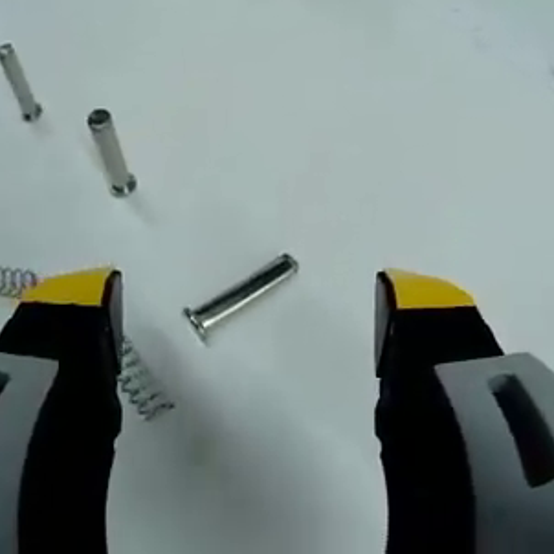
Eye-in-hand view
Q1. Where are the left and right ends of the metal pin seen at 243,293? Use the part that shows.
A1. 190,325 and 295,259

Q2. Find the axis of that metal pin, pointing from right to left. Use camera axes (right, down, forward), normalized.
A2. (-0.80, 0.55, -0.23)

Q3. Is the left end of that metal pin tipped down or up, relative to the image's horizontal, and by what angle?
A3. 32 deg down.

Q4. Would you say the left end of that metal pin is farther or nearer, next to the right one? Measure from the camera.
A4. Nearer.

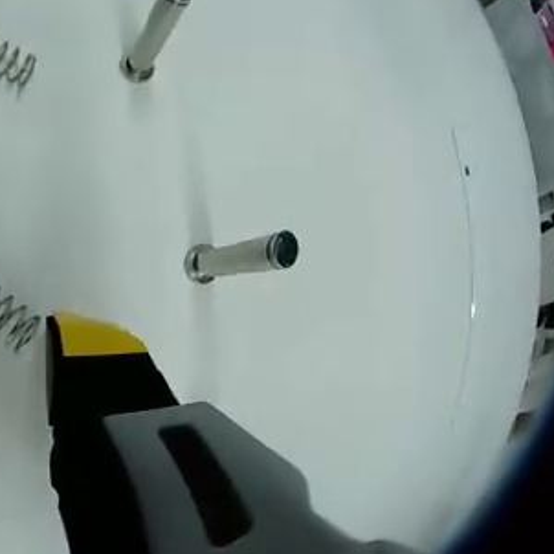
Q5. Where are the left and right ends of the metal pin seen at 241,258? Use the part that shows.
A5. 184,267 and 298,246

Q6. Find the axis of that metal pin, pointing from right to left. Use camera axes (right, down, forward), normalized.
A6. (-0.64, 0.03, 0.77)

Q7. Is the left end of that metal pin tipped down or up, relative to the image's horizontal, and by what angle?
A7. 10 deg down.

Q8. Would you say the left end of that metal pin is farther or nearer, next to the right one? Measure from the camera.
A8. Farther.

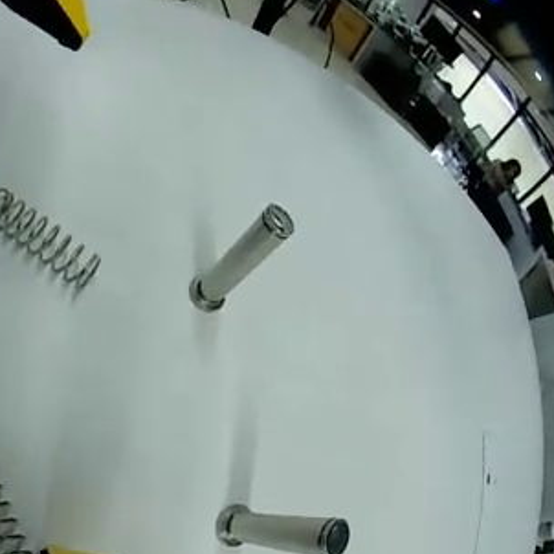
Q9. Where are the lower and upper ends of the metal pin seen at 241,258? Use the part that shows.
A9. 194,304 and 285,212

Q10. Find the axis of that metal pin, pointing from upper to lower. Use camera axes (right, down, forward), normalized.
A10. (-0.60, 0.46, 0.66)

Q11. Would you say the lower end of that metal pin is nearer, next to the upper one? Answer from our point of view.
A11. No.

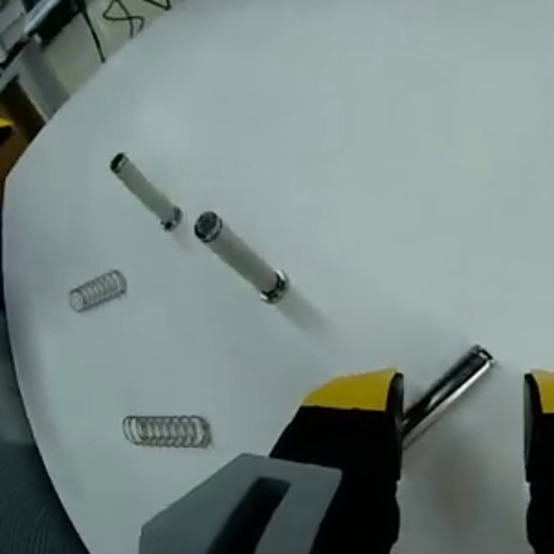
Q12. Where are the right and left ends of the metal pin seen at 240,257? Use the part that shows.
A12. 284,294 and 198,218

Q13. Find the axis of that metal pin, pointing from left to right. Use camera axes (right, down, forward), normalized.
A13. (0.45, 0.39, 0.80)

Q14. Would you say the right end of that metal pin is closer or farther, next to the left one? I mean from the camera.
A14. Farther.

